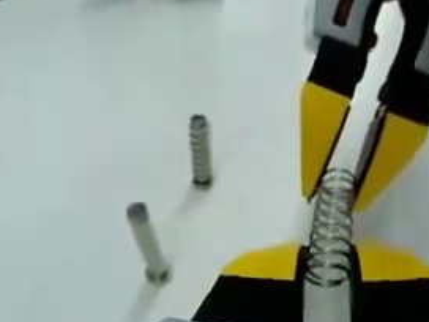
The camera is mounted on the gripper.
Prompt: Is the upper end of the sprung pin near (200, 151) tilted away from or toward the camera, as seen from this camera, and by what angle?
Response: toward by 39 degrees

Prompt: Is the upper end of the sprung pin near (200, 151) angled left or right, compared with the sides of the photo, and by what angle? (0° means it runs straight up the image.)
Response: left by 4 degrees

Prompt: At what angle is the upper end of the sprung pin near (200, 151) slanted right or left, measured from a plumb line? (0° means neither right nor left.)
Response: right by 1 degree

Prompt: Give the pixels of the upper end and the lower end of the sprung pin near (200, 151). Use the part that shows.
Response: (198, 114) and (204, 188)

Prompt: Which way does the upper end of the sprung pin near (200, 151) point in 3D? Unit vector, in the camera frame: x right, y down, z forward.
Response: [-0.03, -0.76, -0.65]

